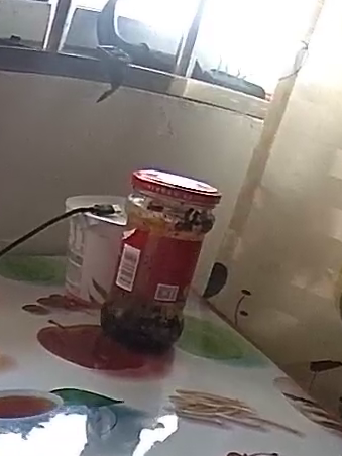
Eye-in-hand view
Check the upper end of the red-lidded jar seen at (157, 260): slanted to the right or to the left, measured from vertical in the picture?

Right.

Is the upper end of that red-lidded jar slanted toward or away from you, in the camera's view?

Toward.

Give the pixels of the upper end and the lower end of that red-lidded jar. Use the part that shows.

(177, 173) and (137, 348)

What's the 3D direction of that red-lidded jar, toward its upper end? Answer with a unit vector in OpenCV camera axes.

x=0.21, y=-0.96, z=-0.20

